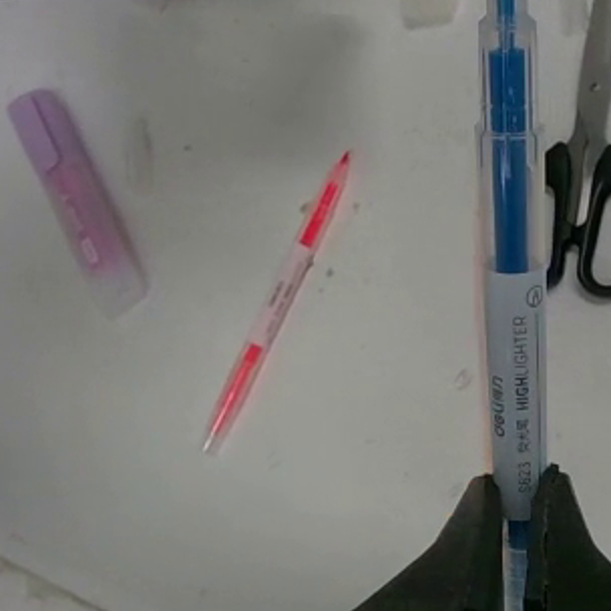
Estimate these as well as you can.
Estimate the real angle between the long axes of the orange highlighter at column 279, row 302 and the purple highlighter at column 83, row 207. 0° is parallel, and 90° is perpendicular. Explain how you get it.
Ends: upper column 350, row 154; lower column 207, row 452
Axis, lower to upper (right, down, forward): [0.43, -0.90, -0.12]
Other ends: upper column 29, row 93; lower column 131, row 311
Other axis, lower to upper: [-0.40, -0.83, 0.38]
Result: 58°
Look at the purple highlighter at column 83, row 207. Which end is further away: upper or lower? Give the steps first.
Ends: lower column 131, row 311; upper column 29, row 93
Axis, upper to lower (right, down, forward): [0.40, 0.83, -0.38]
Result: upper
